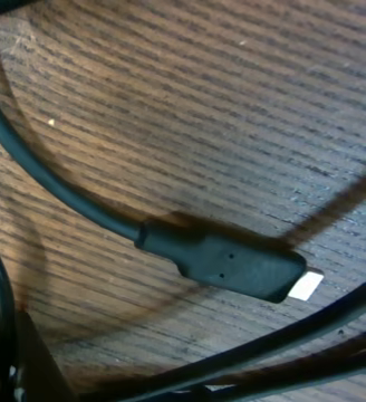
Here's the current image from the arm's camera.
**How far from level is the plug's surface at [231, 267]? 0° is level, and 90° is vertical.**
1°

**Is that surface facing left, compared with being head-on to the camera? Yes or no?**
no

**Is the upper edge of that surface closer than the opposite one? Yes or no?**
yes

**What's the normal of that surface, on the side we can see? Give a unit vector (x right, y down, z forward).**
[0.30, 0.38, -0.87]

